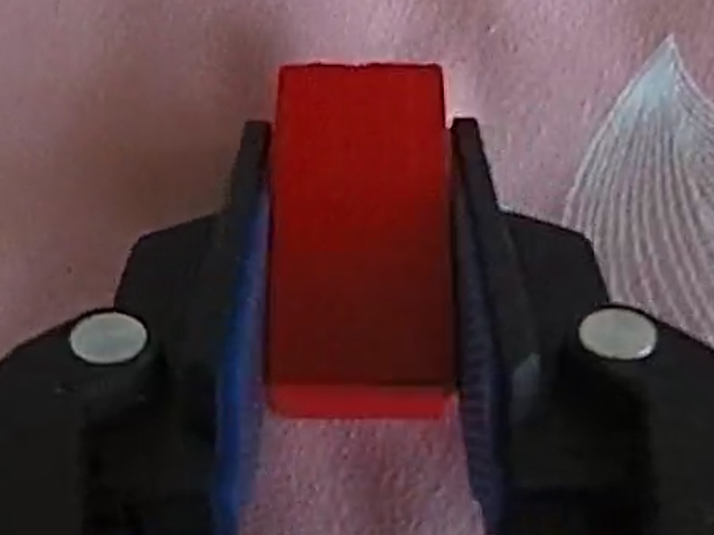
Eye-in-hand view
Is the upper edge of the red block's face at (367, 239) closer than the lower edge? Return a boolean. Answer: false
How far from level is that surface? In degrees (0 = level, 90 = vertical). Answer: 7 degrees
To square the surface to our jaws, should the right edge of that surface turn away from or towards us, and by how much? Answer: turn it 1 degree away from us
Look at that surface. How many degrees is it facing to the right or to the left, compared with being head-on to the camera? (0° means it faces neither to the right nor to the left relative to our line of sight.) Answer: 0 degrees
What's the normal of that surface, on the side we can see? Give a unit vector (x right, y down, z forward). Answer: [-0.01, -0.30, -0.95]
